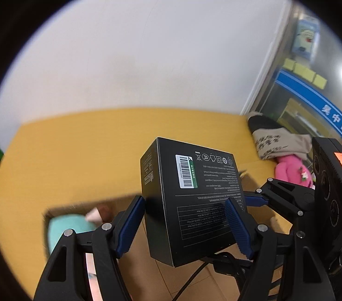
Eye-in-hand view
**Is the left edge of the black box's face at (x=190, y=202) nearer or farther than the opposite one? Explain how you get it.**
Normal (right, down, forward): [0.48, -0.42, -0.77]
Result: Nearer

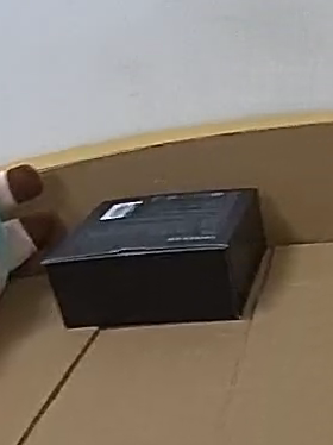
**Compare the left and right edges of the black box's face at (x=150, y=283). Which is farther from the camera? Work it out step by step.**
Normal (right, down, forward): [-0.27, 0.31, -0.91]
Result: Left

